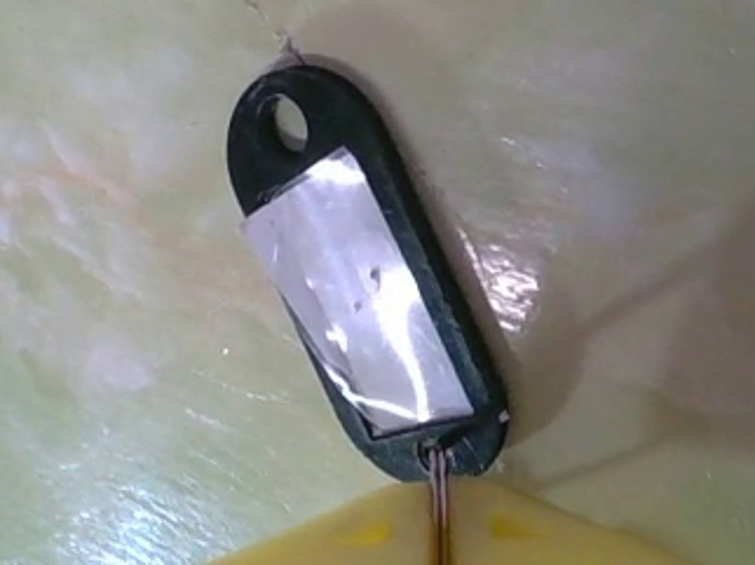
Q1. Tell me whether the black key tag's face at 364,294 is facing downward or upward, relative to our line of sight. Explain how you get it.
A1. Normal (right, down, forward): [-0.55, 0.34, -0.76]
Result: down

